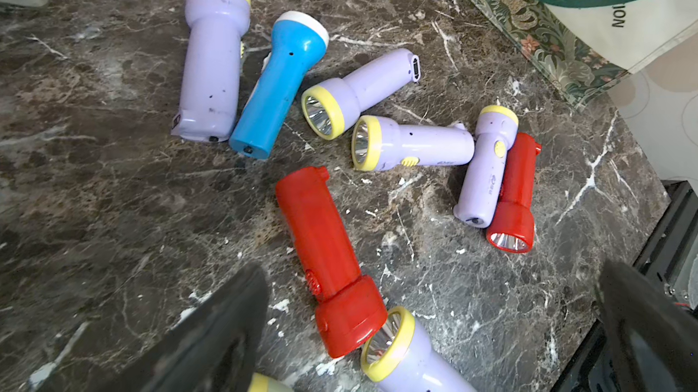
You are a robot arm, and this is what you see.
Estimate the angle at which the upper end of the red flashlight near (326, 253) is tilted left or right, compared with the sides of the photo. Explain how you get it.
Ends: upper (296, 171); lower (360, 345)
Result: 20 degrees left
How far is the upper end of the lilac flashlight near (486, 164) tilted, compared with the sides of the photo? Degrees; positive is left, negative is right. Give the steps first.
Ends: upper (503, 106); lower (469, 224)
Result: -16
